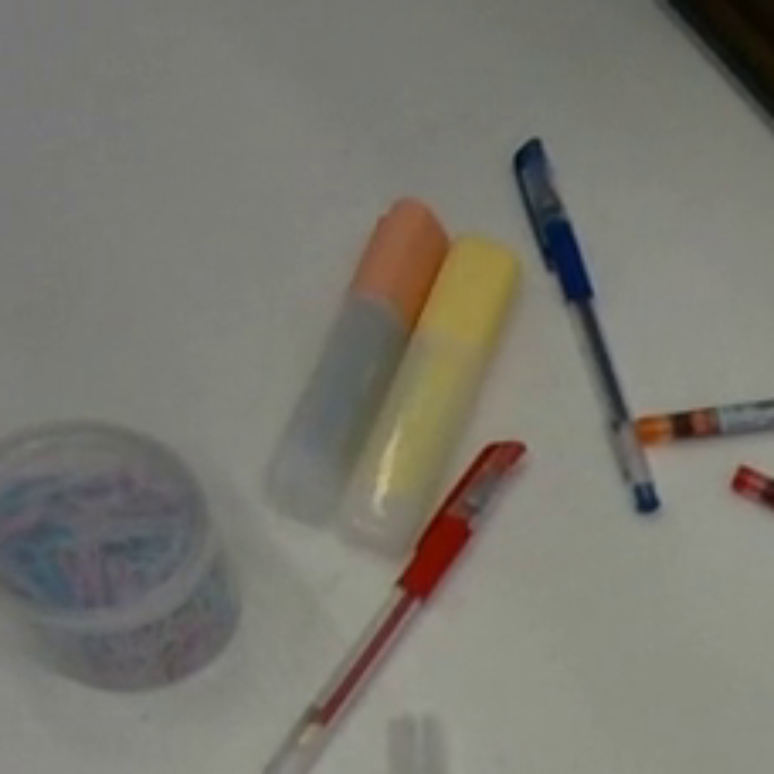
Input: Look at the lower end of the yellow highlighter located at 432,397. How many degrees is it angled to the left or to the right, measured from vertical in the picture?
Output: 22 degrees left
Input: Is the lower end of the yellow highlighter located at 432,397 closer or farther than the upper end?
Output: closer
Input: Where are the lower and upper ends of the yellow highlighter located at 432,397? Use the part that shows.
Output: 371,547 and 493,244
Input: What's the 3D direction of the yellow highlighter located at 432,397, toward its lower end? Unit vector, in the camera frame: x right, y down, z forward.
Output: [-0.37, 0.84, -0.39]
